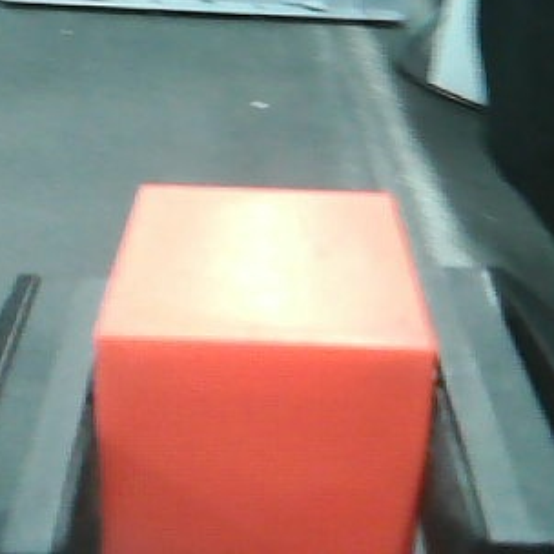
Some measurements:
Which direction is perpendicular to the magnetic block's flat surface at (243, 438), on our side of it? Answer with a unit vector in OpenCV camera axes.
x=0.04, y=0.48, z=-0.88
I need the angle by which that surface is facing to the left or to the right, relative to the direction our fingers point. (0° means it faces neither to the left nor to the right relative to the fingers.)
0 degrees.
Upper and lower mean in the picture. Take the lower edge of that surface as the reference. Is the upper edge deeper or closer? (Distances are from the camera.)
Closer.
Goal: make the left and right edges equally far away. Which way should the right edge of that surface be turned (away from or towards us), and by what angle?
Turn it towards us by 1 degree.
